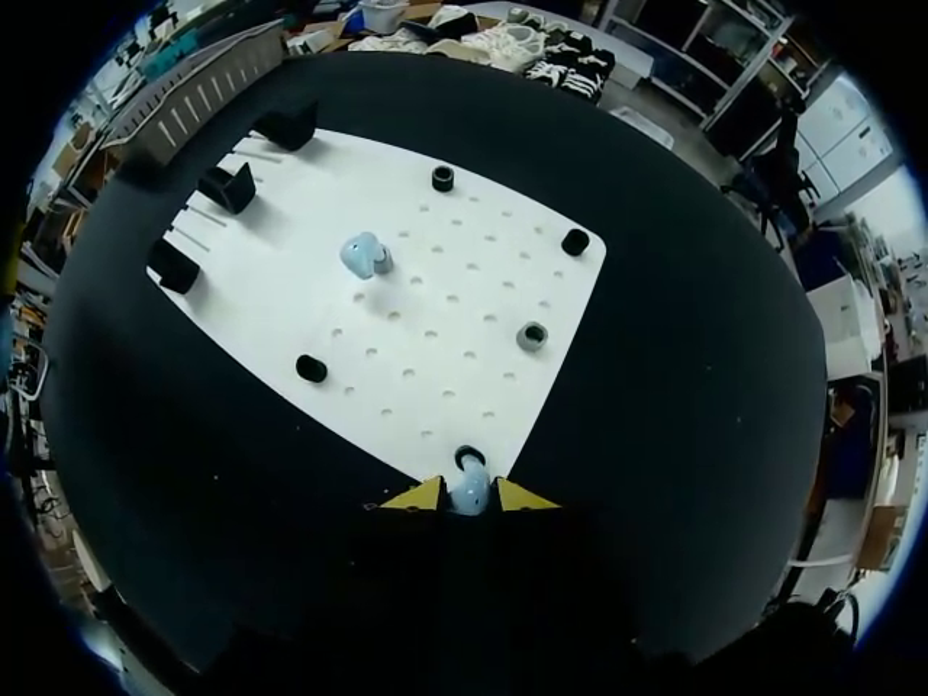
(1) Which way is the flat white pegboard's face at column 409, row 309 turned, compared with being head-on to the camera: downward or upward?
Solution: upward
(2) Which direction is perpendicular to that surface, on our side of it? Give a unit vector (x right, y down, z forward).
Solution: x=0.07, y=-0.21, z=-0.98
